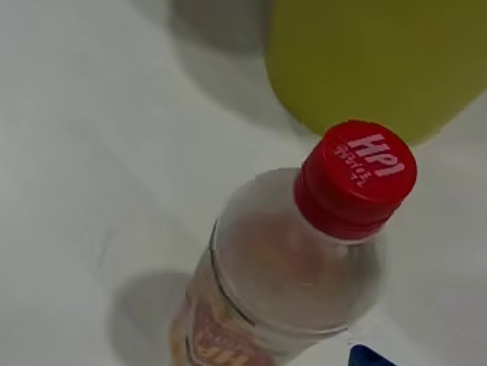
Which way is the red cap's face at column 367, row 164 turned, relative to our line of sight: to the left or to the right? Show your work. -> Normal (right, down, forward): (0.22, -0.50, -0.84)
Result: right
